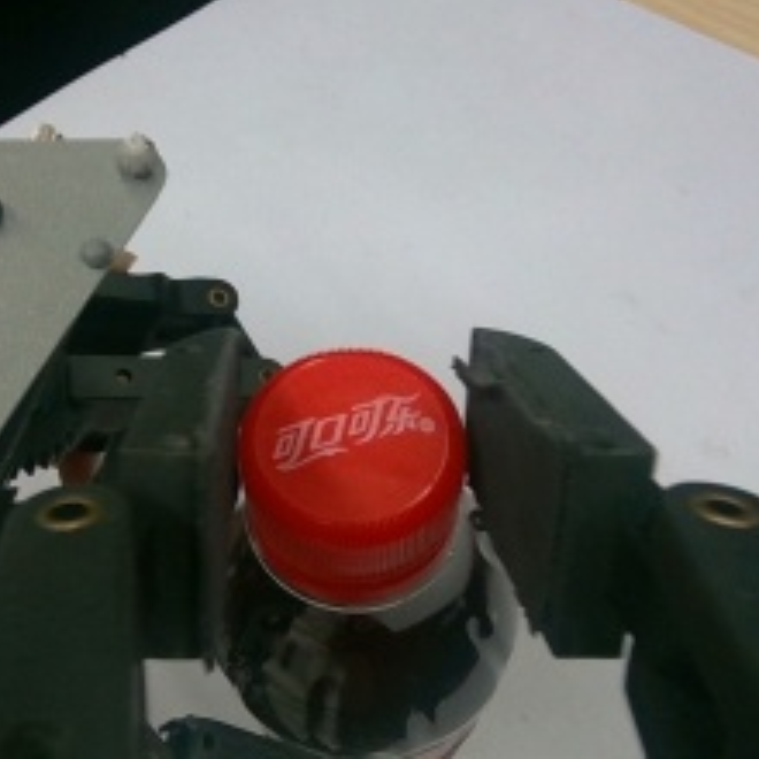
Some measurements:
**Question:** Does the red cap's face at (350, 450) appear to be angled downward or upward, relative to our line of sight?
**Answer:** upward

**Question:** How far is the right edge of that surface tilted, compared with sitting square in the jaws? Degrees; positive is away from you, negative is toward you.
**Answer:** -3

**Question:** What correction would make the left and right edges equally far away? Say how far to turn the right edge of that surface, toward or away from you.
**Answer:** turn it toward me by 2°

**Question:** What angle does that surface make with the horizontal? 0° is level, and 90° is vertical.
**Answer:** 10°

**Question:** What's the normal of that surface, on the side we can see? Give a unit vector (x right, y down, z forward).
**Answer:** [0.05, -0.62, -0.78]

